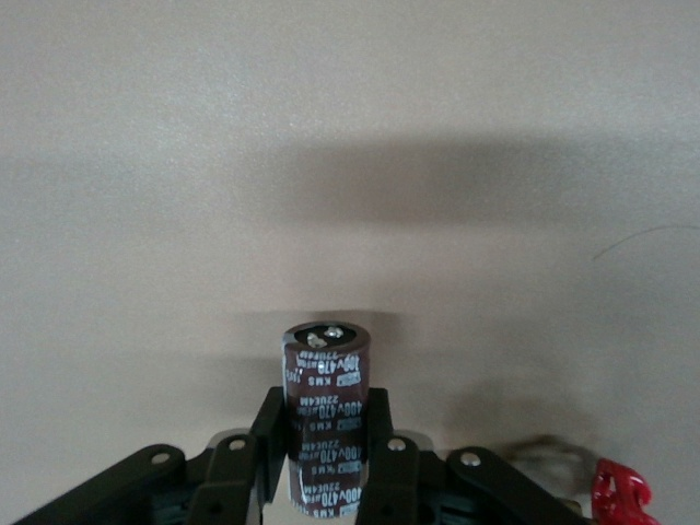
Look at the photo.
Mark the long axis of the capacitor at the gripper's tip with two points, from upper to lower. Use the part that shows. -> [328, 322] and [330, 517]
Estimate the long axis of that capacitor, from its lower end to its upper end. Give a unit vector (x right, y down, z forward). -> (-0.01, -0.99, -0.13)
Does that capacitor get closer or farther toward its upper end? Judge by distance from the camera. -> Closer.
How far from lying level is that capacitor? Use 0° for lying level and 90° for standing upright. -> 5°.
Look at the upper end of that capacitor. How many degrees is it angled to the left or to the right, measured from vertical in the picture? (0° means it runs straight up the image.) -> 1° left.
